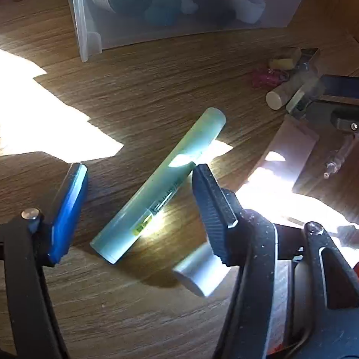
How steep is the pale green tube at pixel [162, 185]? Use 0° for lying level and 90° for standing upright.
3°

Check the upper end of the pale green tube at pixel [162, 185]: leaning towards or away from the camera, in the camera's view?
away

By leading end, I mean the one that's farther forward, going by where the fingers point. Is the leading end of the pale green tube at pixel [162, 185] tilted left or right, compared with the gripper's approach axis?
right

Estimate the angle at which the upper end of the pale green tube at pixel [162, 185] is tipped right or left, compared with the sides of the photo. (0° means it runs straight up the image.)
39° right

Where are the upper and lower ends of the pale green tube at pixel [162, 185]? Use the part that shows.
[219, 110] and [100, 254]

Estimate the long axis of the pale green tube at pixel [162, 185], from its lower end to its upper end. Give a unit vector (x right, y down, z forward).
x=0.57, y=-0.75, z=0.33

